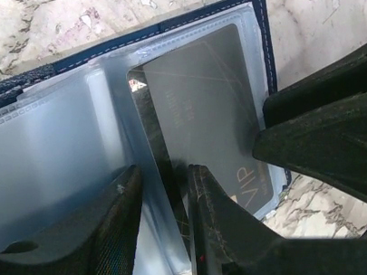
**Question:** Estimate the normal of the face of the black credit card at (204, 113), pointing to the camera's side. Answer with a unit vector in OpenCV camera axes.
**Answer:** (0.60, 0.15, -0.79)

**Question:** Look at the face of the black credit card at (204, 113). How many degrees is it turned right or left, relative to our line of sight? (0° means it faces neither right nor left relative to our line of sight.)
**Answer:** 40 deg right.

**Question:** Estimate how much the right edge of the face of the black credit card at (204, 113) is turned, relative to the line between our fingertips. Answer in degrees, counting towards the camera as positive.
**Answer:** -36

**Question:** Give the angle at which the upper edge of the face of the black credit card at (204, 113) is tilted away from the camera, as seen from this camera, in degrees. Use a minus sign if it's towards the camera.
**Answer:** -8

